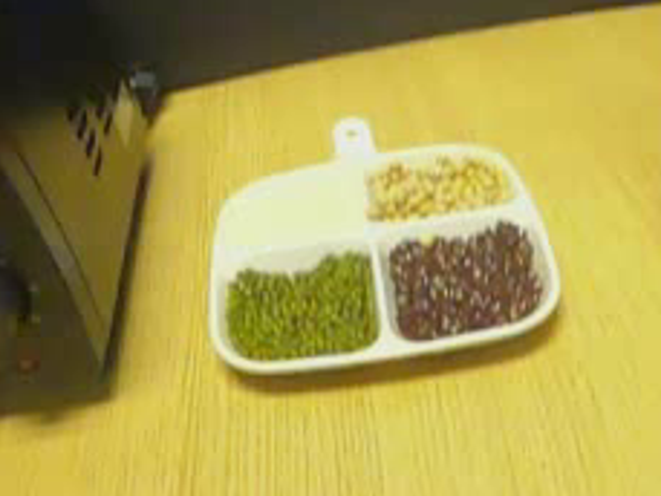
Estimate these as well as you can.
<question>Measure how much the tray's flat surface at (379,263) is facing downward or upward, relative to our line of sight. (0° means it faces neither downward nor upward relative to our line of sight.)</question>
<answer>up by 50 degrees</answer>
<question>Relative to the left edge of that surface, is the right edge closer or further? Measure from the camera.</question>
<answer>closer</answer>
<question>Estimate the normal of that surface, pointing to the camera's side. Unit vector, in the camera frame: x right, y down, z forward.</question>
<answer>[-0.24, -0.75, -0.61]</answer>
